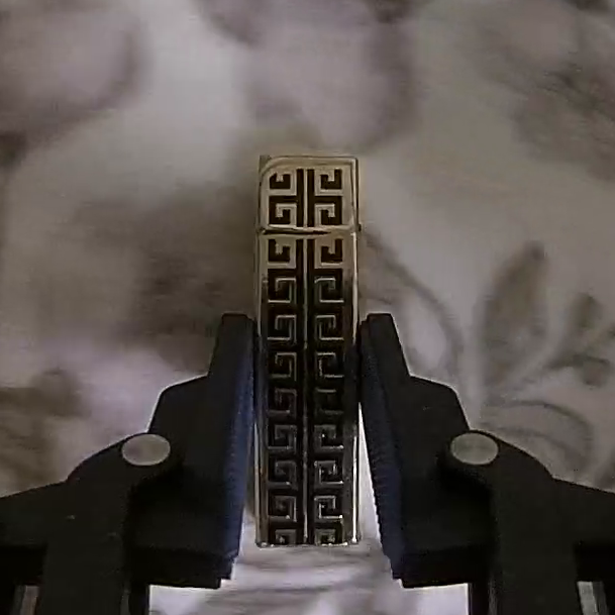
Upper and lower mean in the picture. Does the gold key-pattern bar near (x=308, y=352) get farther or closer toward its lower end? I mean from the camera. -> Farther.
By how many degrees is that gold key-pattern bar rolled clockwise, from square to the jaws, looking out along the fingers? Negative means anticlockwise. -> 0
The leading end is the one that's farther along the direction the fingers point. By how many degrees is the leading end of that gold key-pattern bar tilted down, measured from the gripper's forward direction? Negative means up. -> -67
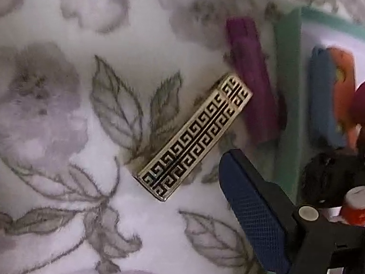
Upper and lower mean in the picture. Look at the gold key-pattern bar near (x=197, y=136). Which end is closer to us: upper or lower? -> Lower.
